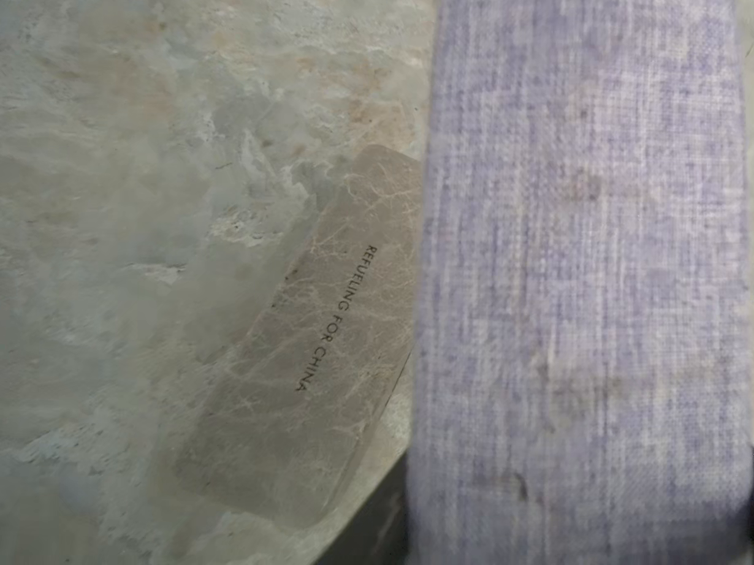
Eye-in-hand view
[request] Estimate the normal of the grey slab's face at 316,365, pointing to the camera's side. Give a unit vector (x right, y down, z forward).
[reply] (-0.18, -0.14, -0.97)
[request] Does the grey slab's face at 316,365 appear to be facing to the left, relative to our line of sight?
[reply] yes
